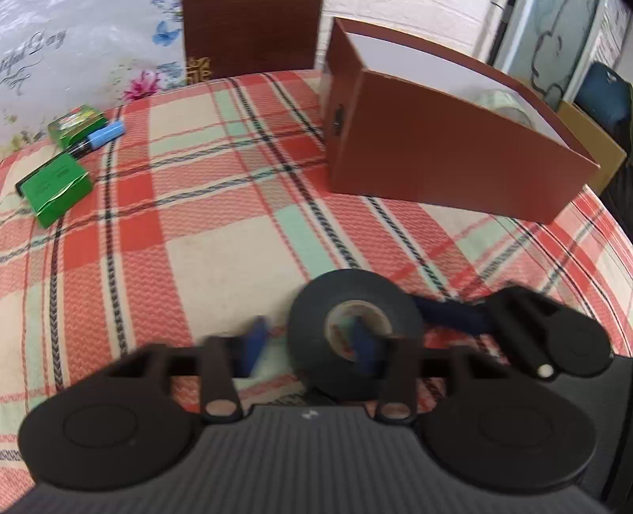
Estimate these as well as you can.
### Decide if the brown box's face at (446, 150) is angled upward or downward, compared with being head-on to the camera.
Down

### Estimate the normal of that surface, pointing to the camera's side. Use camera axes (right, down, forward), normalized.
(0.02, 0.87, -0.50)

